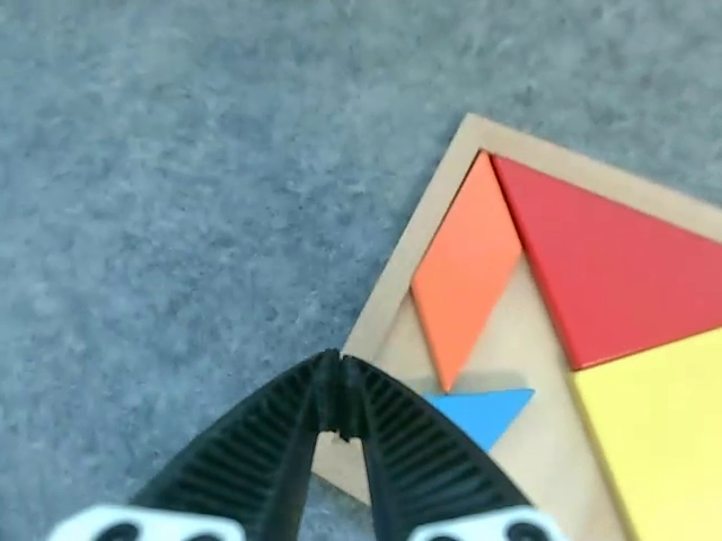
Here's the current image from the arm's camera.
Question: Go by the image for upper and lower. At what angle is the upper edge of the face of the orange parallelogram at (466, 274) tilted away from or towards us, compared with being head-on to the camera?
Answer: away by 12°

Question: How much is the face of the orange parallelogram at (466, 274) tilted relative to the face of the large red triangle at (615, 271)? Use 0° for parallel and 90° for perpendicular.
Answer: 1°

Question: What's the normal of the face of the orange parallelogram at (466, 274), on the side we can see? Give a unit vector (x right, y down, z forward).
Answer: x=-0.20, y=-0.22, z=-0.95

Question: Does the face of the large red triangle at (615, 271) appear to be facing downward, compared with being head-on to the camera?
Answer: no

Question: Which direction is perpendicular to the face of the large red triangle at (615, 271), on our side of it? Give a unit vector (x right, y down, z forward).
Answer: x=-0.18, y=-0.22, z=-0.96

